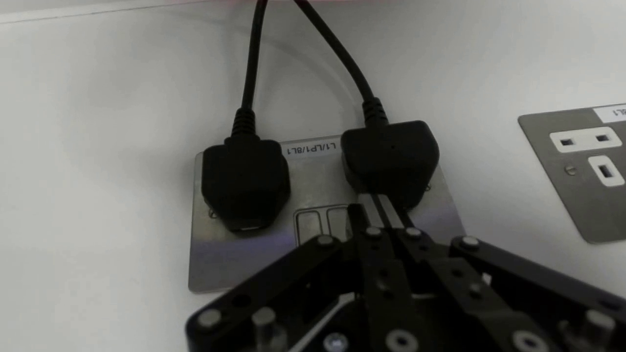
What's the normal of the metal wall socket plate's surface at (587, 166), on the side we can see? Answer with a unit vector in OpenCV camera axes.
x=-0.03, y=-0.50, z=-0.87

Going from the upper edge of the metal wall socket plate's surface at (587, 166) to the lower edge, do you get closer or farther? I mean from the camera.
Closer.

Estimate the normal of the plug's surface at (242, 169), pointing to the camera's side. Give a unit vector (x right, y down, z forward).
x=0.00, y=-0.53, z=-0.85

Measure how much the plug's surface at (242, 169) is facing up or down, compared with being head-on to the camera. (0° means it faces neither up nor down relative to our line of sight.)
33° up.

